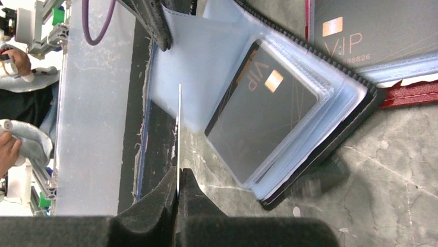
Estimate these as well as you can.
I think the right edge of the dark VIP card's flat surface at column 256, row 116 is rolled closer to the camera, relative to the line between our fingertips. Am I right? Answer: yes
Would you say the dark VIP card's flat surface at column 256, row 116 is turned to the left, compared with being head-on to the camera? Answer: yes
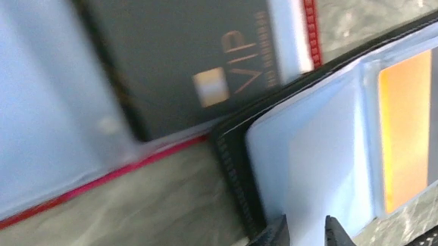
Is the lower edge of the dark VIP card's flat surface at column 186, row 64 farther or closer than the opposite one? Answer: farther
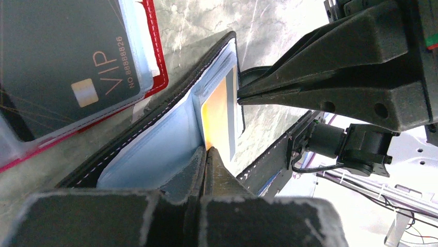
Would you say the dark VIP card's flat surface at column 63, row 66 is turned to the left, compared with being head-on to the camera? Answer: no
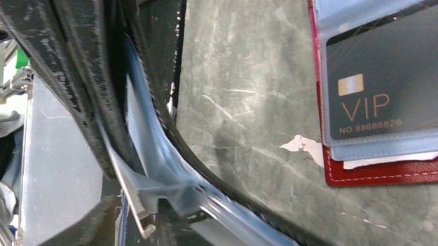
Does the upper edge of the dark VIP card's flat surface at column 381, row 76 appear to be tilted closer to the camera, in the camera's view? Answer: no
